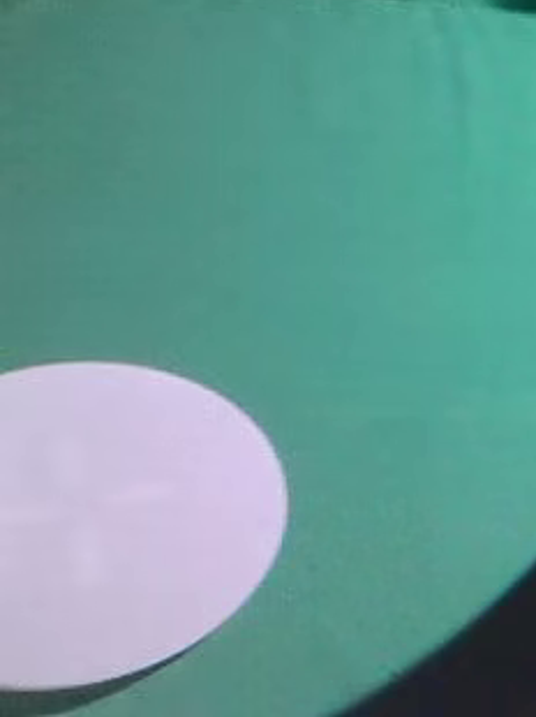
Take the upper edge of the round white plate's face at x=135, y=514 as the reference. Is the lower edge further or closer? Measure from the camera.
Closer.
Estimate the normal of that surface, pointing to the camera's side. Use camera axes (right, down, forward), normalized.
[0.10, -0.71, -0.70]
